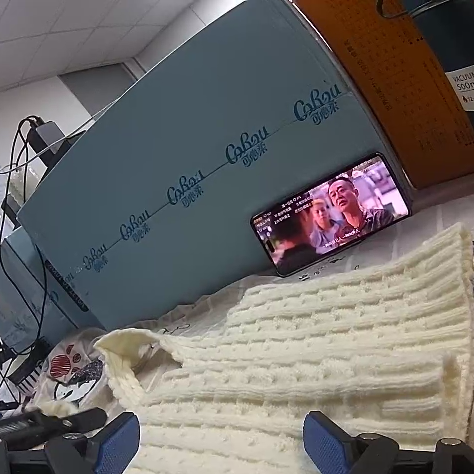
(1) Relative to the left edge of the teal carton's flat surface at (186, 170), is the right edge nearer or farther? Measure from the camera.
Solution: Nearer
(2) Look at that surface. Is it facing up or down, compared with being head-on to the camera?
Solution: Down
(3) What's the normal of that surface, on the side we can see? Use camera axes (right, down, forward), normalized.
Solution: (-0.24, 0.35, -0.91)
